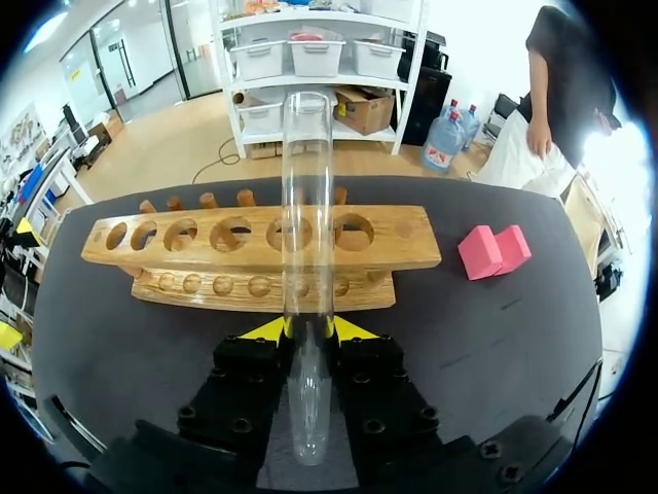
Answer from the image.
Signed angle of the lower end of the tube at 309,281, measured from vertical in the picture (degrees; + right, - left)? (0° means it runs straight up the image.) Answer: 0
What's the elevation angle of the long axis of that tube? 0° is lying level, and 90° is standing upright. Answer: 23 deg
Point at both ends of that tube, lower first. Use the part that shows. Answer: 311,465 and 311,92
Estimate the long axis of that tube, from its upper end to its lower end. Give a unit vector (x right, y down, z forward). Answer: [0.01, 0.99, -0.11]
